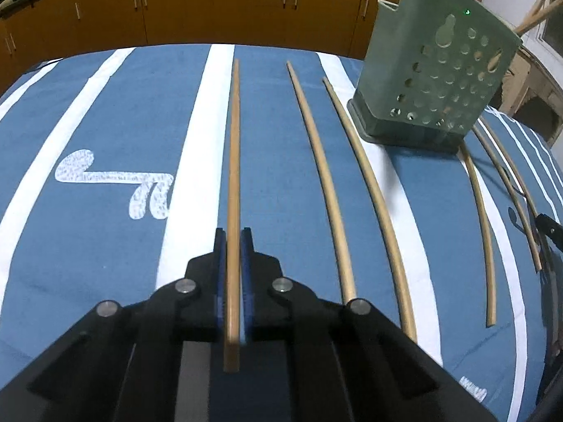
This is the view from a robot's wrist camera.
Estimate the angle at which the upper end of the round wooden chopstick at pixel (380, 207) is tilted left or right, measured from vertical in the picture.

18 deg left.

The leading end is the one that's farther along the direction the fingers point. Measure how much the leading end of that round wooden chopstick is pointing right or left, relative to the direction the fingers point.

1 deg right.

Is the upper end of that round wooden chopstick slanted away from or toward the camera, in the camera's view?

Away.

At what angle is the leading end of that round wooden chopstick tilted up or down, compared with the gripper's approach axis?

36 deg up.

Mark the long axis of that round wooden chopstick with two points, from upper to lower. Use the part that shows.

(323, 78) and (409, 344)

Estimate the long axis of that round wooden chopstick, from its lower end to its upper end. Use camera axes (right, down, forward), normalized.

x=-0.10, y=-0.86, z=0.50

